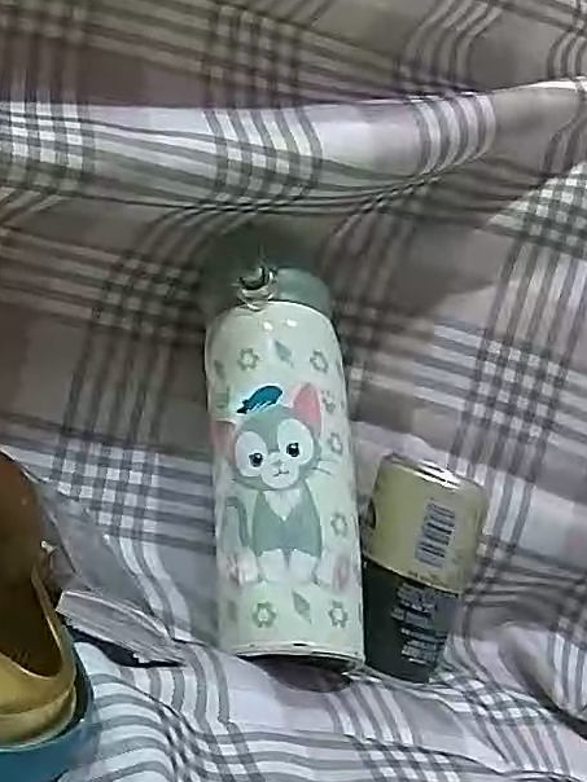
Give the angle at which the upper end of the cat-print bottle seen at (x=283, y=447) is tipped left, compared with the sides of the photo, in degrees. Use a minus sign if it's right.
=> 3
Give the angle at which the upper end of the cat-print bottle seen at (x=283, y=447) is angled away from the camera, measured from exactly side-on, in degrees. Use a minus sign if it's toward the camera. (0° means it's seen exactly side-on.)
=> 22
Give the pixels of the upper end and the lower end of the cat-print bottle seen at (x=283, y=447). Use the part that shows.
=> (x=260, y=230) and (x=285, y=665)
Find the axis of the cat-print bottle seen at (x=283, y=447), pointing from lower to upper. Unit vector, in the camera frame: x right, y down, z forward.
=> (-0.04, -0.91, 0.41)
